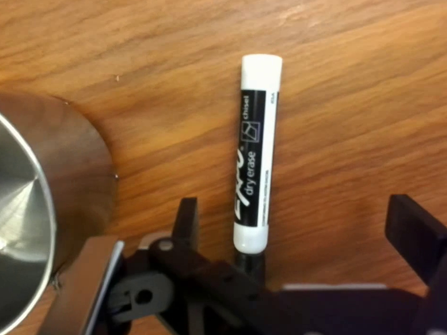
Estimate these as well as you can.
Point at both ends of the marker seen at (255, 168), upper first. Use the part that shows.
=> (262, 54) and (247, 283)
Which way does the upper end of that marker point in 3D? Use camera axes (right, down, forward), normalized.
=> x=0.05, y=-0.98, z=-0.18
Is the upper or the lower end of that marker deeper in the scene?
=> Lower.
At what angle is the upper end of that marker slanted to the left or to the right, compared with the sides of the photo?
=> 4° right.
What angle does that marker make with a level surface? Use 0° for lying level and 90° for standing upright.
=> 1°.
